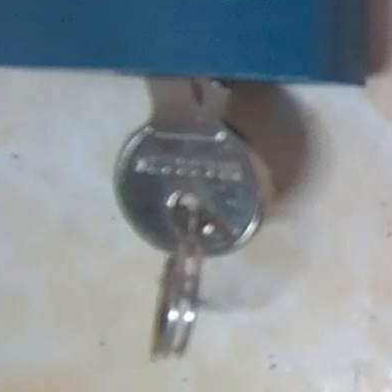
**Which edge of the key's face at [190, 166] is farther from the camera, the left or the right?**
left

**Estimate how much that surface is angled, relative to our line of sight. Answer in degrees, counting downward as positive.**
2

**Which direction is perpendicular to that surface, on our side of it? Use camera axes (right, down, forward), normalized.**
(-0.55, 0.06, -0.83)

